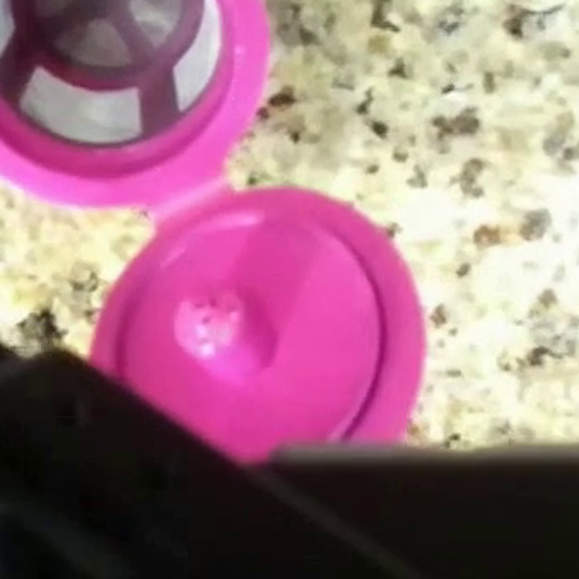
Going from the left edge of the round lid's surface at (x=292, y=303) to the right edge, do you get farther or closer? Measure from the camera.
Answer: closer
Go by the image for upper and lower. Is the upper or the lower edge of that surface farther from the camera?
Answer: upper
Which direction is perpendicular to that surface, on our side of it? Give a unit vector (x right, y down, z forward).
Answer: x=-0.28, y=-0.40, z=-0.87
